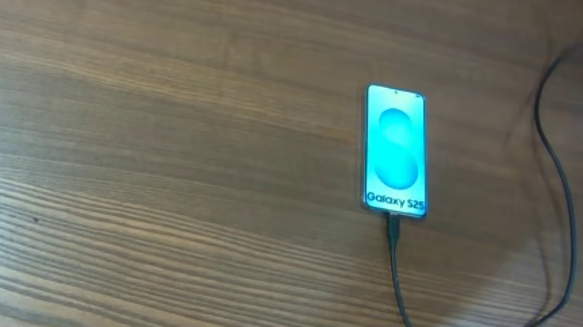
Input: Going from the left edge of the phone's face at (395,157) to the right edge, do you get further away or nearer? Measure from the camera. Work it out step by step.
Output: Normal (right, down, forward): [0.37, -0.35, -0.86]
Result: further away
